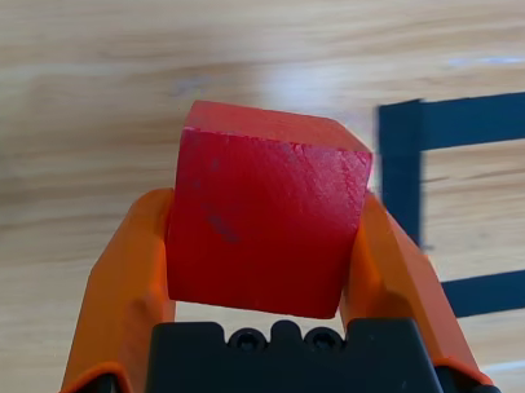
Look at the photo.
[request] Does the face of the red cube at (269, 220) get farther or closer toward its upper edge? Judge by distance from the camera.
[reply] closer
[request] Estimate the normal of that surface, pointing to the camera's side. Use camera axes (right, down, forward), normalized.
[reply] (0.08, 0.37, -0.93)
